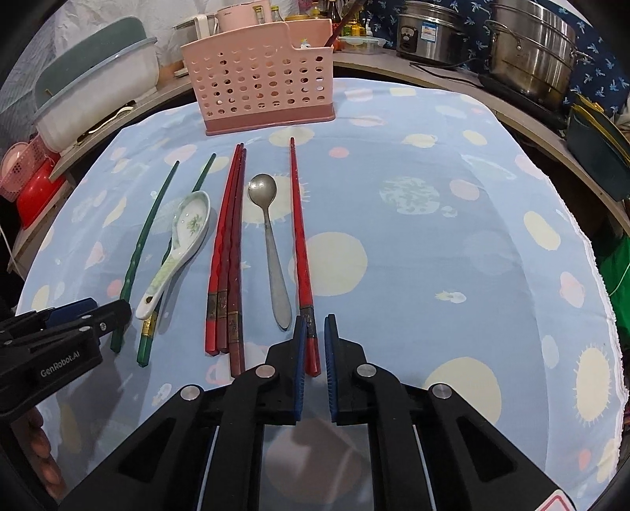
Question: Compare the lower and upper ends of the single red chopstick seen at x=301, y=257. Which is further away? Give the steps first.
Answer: Ends: lower x=315, y=376; upper x=291, y=137
Axis, upper to lower (right, down, forward): x=0.11, y=0.80, z=-0.59
Result: Upper.

